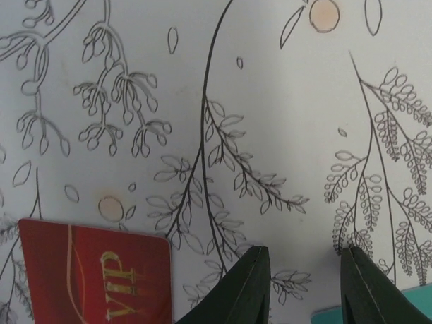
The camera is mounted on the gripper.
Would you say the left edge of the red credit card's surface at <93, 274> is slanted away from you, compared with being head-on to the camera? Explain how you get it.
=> Normal (right, down, forward): [-0.34, 0.29, -0.90]
Result: Yes
